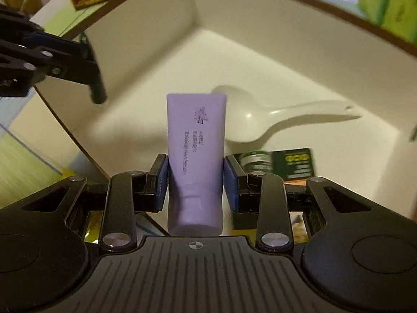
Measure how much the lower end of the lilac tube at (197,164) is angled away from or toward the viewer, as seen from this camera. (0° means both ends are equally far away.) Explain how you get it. Ends: lower (195,236); upper (199,93)
Axis, upper to lower (right, down, forward): [-0.02, 1.00, -0.02]
Result: 0 degrees.
